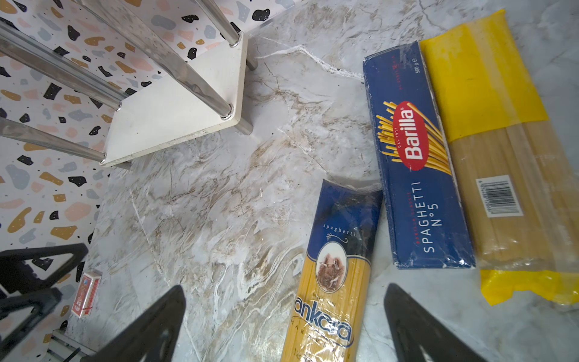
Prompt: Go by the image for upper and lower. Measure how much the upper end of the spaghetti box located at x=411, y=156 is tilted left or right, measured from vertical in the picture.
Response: 10° left

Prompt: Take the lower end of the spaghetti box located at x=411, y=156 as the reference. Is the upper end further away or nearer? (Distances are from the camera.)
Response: Further away

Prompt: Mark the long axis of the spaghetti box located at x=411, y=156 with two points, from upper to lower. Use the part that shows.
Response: x=391, y=45 and x=430, y=269

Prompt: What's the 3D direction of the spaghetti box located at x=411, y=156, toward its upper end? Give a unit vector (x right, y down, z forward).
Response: (0.01, -0.95, 0.30)

